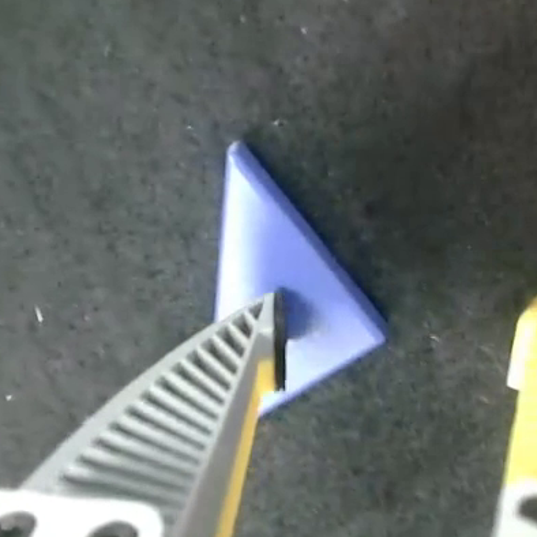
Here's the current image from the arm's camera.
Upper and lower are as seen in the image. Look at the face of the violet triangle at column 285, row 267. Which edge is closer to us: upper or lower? Upper.
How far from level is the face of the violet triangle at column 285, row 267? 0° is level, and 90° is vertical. 6°.
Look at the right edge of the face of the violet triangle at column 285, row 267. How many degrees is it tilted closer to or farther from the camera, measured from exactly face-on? Closer by 17°.
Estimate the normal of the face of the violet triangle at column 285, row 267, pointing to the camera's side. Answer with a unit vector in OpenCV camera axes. (-0.30, 0.37, -0.88)
